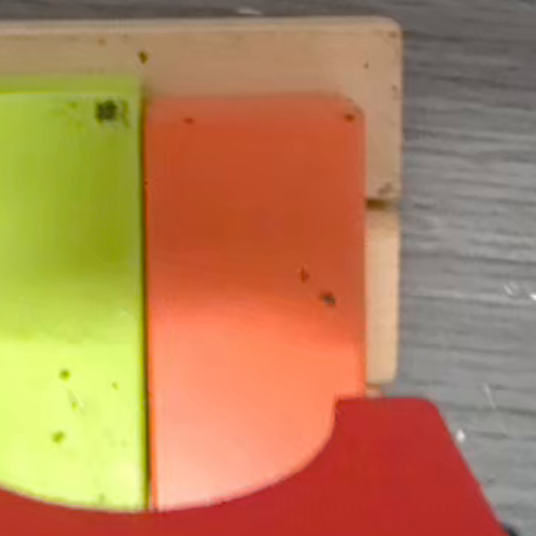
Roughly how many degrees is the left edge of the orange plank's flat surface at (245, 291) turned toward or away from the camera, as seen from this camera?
2° toward
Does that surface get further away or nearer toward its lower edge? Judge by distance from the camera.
further away
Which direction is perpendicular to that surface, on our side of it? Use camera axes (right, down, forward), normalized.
[0.06, 0.31, -0.95]
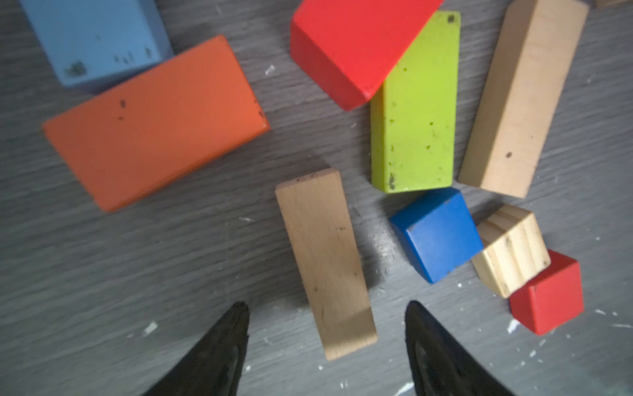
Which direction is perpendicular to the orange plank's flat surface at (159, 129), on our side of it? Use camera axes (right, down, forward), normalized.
[0.12, 0.24, -0.96]
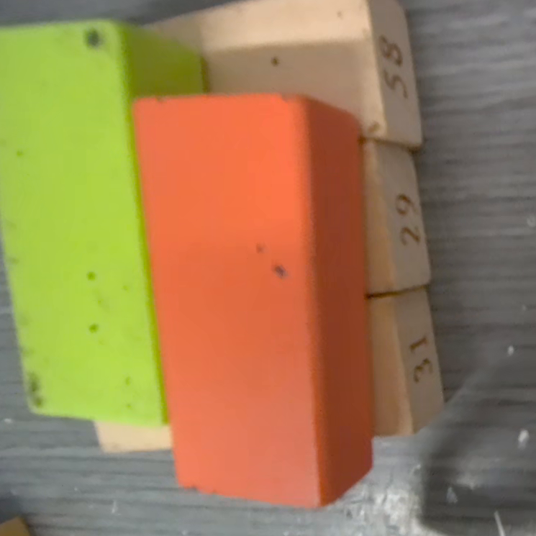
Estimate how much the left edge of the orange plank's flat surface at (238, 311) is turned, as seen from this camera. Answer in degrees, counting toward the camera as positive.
-43
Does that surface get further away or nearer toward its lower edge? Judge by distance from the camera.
further away
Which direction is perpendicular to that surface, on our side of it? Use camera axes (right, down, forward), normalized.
[-0.65, 0.08, -0.76]
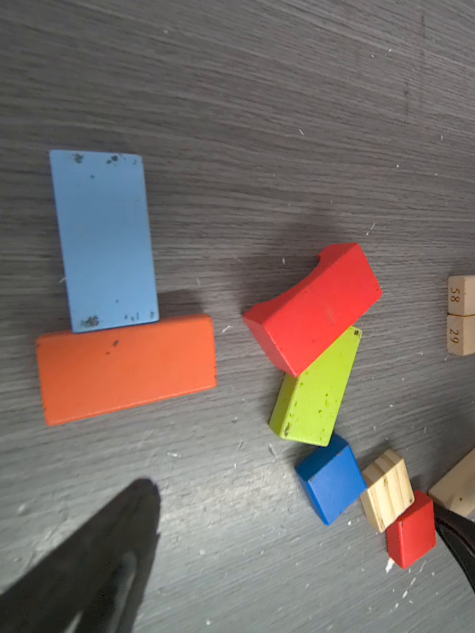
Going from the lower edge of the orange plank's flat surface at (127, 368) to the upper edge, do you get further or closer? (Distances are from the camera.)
closer
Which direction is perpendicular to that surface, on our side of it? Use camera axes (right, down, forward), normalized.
[0.29, 0.11, -0.95]
